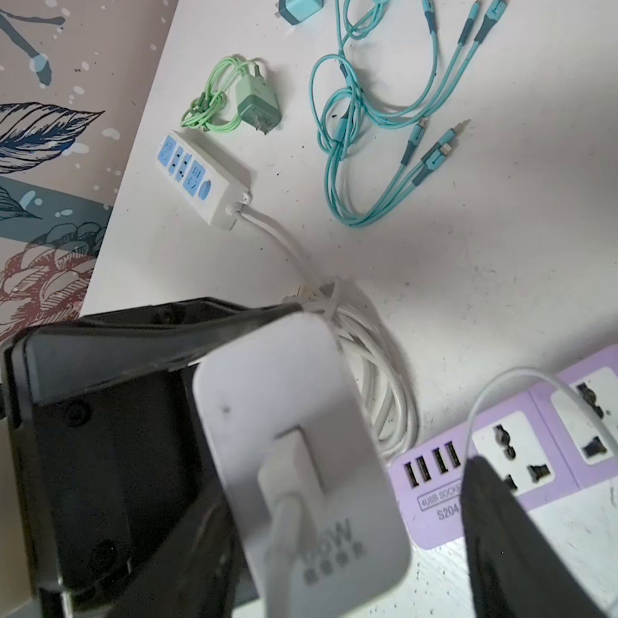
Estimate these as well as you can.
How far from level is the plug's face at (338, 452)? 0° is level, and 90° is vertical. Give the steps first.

Normal (right, down, forward): x=-0.13, y=0.00, z=-0.99
Up: x=-0.68, y=-0.11, z=-0.72
Result: 36°

